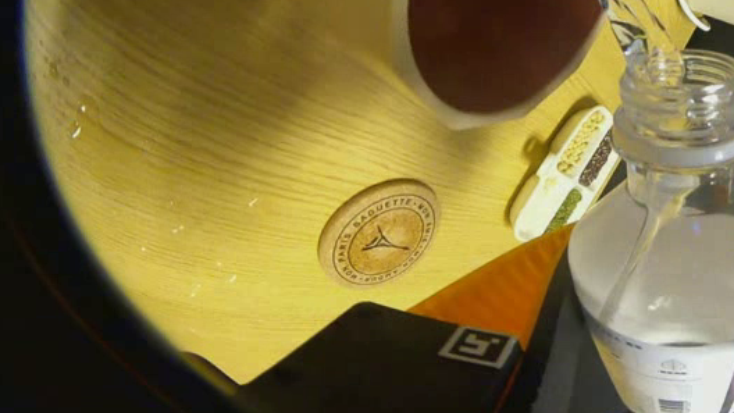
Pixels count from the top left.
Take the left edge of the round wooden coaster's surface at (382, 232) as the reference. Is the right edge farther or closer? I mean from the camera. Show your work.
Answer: Normal (right, down, forward): x=0.60, y=0.53, z=-0.60
Result: Farther
